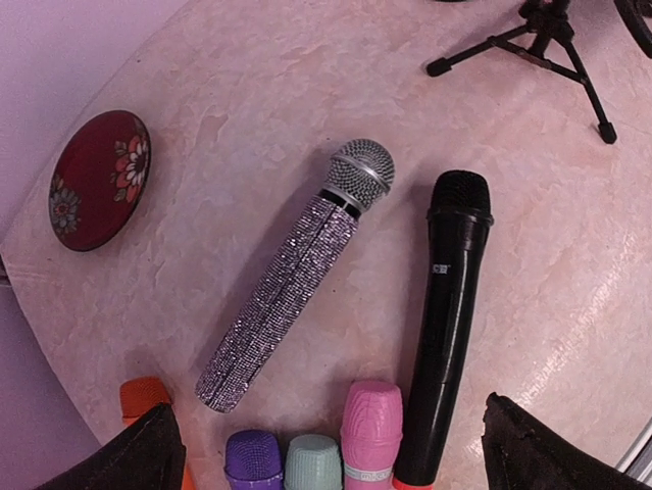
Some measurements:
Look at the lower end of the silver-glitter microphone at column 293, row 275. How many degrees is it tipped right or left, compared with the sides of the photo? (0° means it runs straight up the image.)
Left by 34°
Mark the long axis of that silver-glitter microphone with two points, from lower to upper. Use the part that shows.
column 207, row 405 and column 380, row 145
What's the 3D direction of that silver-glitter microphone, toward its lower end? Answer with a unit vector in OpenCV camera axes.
(-0.56, 0.83, 0.00)
